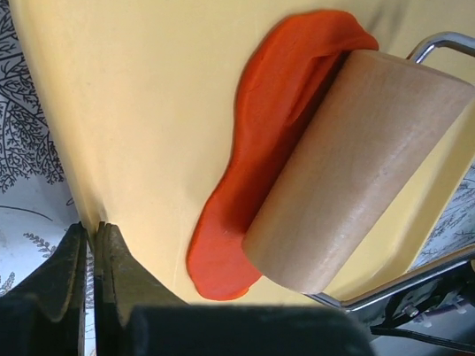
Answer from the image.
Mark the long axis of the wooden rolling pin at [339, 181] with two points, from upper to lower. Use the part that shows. [416, 63] and [274, 281]
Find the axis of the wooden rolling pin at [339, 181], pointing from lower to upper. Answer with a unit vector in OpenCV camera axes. [0.40, -0.85, -0.33]
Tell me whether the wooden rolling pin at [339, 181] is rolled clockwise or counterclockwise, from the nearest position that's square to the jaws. CW
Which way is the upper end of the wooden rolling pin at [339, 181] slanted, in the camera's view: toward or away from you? Toward
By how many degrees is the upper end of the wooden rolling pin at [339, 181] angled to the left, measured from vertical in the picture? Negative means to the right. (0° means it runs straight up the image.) -33
